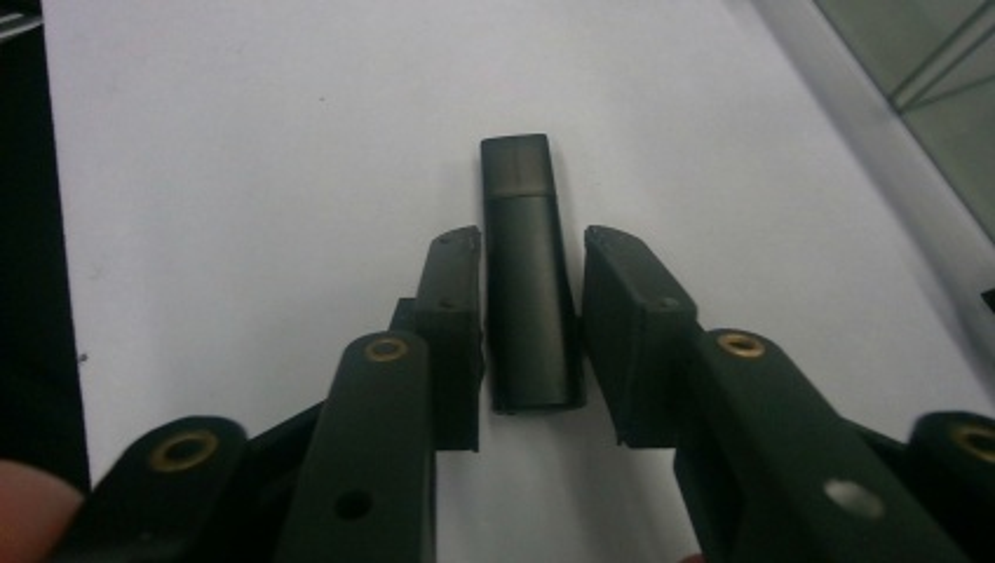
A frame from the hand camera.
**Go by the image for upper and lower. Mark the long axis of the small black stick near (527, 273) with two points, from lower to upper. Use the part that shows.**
(542, 411) and (512, 135)

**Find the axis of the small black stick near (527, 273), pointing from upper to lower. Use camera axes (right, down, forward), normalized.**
[0.08, 0.95, -0.29]

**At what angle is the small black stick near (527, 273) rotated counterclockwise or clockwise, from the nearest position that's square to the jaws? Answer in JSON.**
{"direction": "CCW", "degrees": 6}

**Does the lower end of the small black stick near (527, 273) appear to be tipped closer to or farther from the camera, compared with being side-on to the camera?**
closer

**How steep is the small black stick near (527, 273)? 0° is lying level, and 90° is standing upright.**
0°

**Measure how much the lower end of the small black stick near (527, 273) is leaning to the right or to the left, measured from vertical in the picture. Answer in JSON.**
{"direction": "right", "degrees": 6}

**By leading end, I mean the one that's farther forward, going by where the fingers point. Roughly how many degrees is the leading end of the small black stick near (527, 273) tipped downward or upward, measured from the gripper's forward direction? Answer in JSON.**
{"direction": "up", "degrees": 55}

